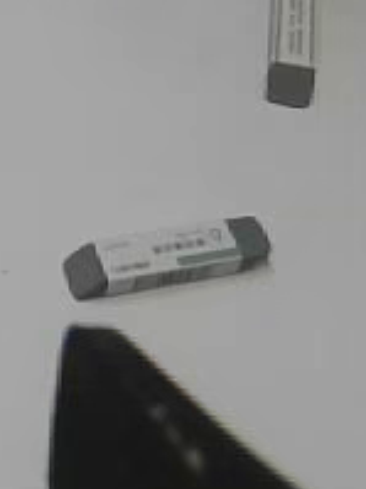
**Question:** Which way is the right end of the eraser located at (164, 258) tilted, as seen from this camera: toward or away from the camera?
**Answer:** away

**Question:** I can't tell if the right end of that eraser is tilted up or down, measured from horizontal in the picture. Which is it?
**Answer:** up

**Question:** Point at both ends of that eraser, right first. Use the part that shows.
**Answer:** (268, 242) and (65, 274)

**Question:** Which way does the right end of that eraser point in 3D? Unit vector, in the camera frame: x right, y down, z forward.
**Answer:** x=0.93, y=-0.17, z=0.34

